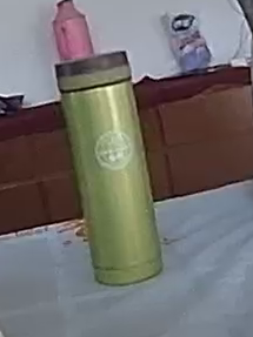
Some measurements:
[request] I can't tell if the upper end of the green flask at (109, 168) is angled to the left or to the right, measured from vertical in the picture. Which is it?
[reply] Left.
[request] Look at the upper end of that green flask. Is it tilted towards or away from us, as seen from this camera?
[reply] Towards.
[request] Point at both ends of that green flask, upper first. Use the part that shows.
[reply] (87, 52) and (129, 285)
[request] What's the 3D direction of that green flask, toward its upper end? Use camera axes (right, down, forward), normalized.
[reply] (-0.18, -0.97, -0.17)
